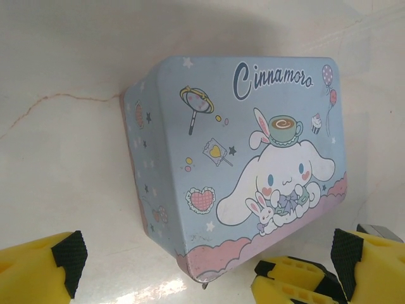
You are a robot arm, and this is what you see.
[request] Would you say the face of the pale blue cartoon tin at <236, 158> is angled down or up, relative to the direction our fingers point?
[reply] up
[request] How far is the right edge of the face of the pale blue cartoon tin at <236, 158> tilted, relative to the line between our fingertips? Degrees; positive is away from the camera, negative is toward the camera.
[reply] 34
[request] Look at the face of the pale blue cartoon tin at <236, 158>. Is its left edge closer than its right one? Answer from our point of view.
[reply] yes
